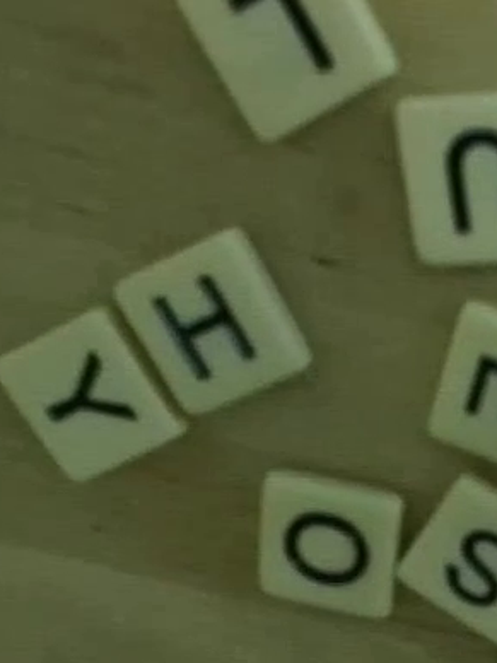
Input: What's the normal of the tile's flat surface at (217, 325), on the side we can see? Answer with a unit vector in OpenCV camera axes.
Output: (-0.39, 0.27, -0.88)
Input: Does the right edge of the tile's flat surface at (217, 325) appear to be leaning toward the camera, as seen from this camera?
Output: yes
